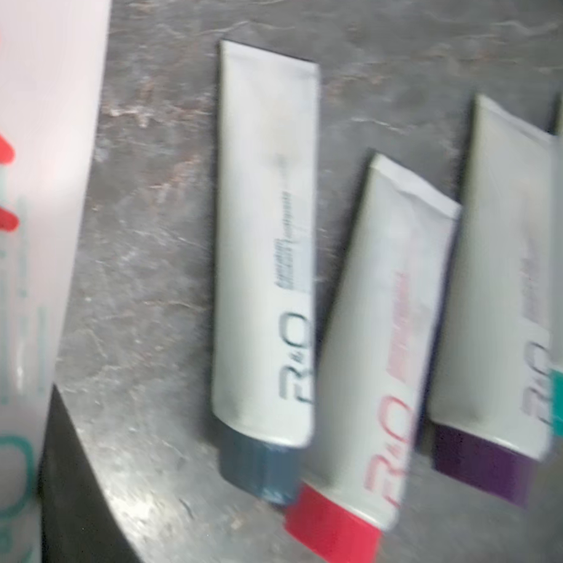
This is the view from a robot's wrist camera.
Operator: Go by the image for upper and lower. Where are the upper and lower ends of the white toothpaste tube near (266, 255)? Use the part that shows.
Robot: (274, 33) and (257, 496)
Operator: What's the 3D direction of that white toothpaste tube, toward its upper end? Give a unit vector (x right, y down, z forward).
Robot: [0.08, -0.99, 0.14]
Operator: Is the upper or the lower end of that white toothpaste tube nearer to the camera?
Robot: The lower end.
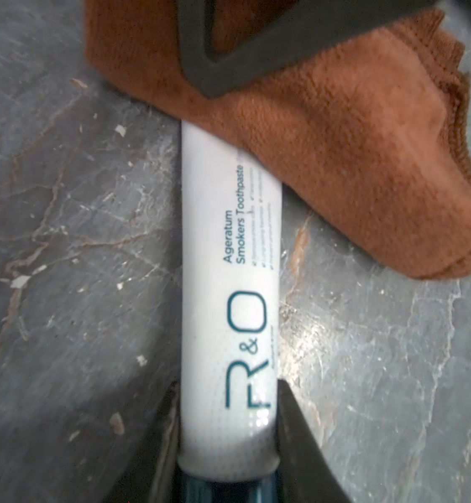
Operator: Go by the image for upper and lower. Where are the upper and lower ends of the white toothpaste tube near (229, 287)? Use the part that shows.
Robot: (231, 121) and (228, 482)
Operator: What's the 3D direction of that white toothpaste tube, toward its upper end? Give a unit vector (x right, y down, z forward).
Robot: [0.00, -0.92, 0.39]
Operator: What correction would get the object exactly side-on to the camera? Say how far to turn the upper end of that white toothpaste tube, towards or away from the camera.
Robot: Turn it 22° towards the camera.
